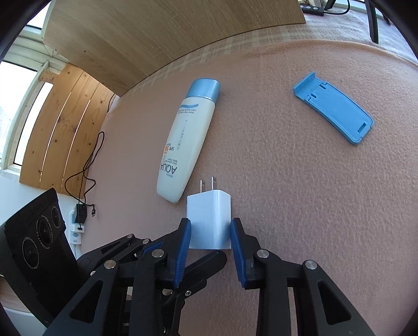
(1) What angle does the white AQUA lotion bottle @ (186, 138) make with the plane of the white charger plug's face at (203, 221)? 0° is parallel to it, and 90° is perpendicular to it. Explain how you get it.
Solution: Ends: upper (209, 77); lower (167, 201)
Axis, lower to upper (right, down, forward): [0.30, -0.95, 0.05]
Other normal: [-0.55, -0.26, -0.80]
Result: 3°.
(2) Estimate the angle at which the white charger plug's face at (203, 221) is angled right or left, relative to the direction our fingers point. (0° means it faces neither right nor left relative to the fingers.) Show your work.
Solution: Normal (right, down, forward): [-0.55, -0.26, -0.80]
Fingers: [0.00, -0.18, 0.98]
Result: Left by 36°.
